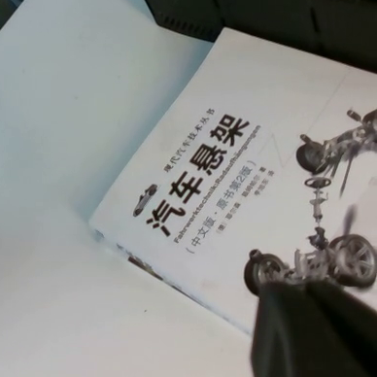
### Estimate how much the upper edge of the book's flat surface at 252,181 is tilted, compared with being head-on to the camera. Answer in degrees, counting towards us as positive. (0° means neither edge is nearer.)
-26

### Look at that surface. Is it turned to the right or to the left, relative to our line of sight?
To the left

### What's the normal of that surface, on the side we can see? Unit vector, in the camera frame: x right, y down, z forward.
x=-0.31, y=-0.42, z=-0.85

